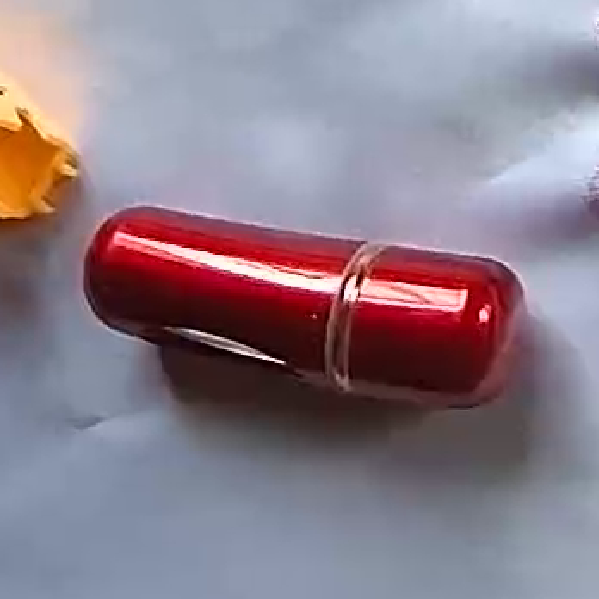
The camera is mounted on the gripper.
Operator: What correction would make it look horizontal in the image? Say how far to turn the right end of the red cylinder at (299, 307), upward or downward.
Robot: turn it 12 deg upward
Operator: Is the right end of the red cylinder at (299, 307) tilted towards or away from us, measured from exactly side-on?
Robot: towards us
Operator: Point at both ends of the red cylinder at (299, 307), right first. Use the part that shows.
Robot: (516, 342) and (87, 251)
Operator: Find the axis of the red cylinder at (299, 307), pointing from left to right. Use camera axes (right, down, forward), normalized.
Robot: x=0.90, y=0.21, z=-0.38
